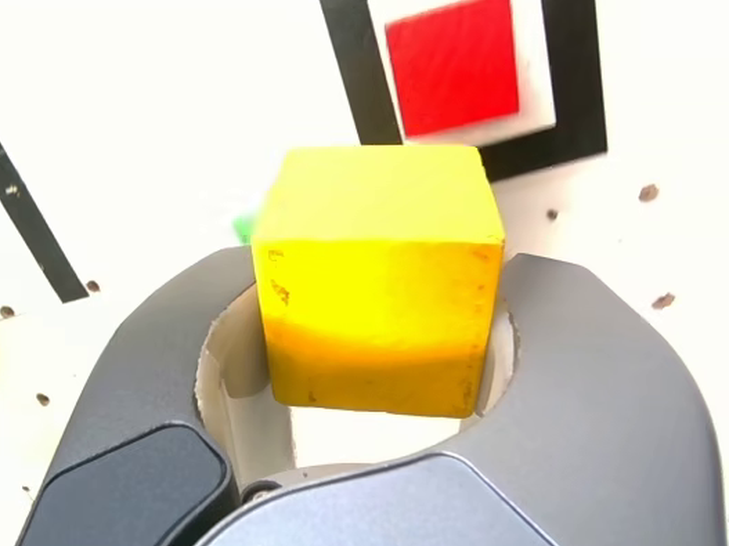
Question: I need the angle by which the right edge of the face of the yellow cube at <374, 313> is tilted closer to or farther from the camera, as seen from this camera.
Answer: 3 degrees closer to the camera.

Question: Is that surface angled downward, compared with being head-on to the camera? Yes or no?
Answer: Yes.

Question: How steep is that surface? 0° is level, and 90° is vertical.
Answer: 1 degree.

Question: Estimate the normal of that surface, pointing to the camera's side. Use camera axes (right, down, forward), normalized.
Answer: [-0.06, 0.46, -0.89]

